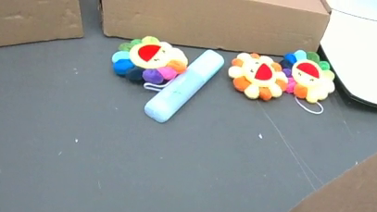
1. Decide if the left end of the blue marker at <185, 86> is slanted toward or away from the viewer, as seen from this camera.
toward
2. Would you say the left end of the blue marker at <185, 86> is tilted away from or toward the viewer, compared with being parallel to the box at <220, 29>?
toward
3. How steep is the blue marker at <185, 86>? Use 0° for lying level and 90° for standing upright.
3°
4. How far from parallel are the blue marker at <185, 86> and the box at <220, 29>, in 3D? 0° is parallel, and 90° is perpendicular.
46°
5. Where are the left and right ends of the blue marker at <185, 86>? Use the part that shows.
<150, 118> and <220, 53>
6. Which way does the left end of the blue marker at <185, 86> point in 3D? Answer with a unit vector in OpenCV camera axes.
[-0.54, 0.53, -0.65]
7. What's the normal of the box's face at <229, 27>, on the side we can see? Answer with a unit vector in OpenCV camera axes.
[0.20, 0.59, -0.78]
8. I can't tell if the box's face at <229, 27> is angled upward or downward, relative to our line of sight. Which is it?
down
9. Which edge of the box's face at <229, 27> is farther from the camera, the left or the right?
right
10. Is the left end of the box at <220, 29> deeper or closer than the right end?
closer
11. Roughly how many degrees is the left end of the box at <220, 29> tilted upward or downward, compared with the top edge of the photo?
3° up
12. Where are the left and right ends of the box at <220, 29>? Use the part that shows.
<102, 22> and <327, 35>
